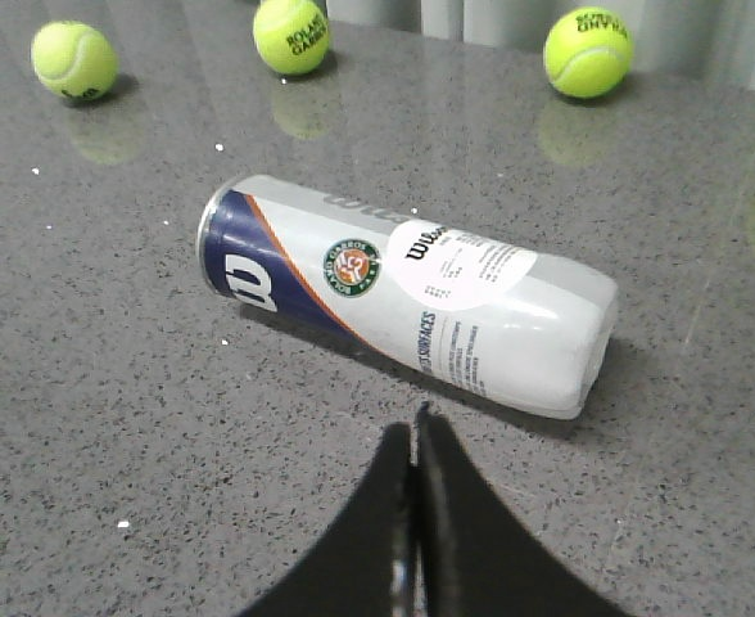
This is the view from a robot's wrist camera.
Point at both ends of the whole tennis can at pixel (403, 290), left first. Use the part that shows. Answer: (202, 220) and (602, 360)
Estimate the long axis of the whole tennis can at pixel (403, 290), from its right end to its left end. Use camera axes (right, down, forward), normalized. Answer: x=-0.86, y=-0.32, z=0.40
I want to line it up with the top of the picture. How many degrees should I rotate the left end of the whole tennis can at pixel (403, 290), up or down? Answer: Turn it down by 19 degrees
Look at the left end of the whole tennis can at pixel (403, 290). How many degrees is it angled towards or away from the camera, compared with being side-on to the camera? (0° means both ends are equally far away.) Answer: Away by 24 degrees
